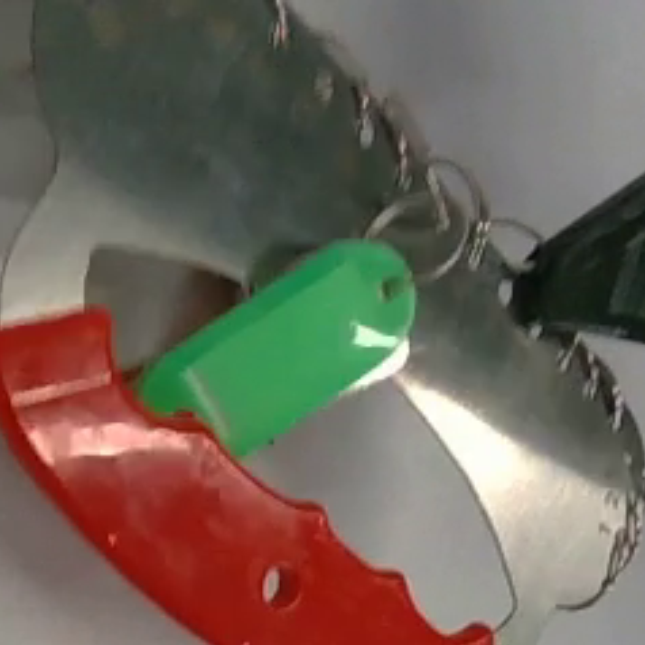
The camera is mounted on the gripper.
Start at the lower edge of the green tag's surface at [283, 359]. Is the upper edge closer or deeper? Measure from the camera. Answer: closer
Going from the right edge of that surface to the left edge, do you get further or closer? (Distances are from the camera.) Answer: closer
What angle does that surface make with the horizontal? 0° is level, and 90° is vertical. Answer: 32°
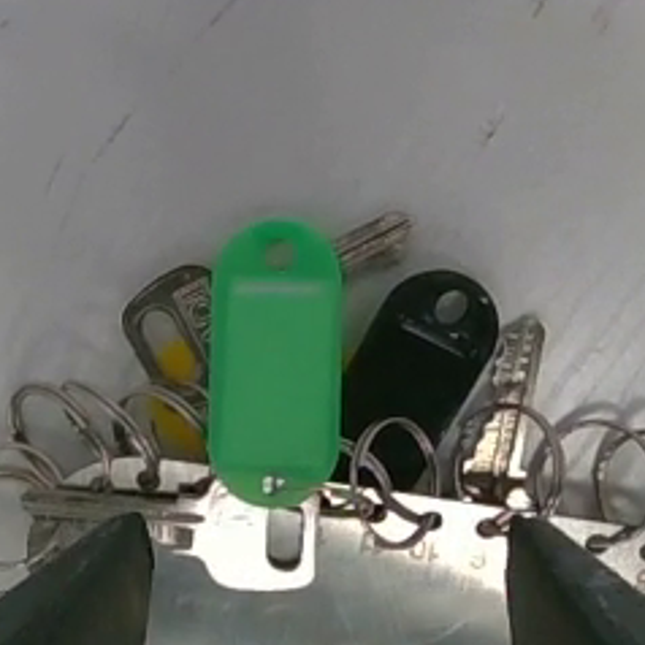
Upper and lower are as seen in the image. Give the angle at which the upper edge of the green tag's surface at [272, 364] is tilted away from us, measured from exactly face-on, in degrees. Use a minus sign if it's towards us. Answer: 4
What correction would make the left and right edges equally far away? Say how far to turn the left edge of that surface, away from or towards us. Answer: 0°
